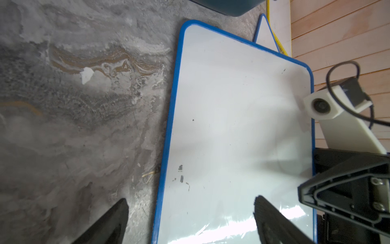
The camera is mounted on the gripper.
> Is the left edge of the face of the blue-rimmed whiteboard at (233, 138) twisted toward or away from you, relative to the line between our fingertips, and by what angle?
toward me by 18°
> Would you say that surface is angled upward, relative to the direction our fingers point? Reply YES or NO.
YES
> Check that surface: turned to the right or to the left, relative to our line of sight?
to the right
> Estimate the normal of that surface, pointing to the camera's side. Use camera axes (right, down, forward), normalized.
x=0.33, y=-0.12, z=-0.94
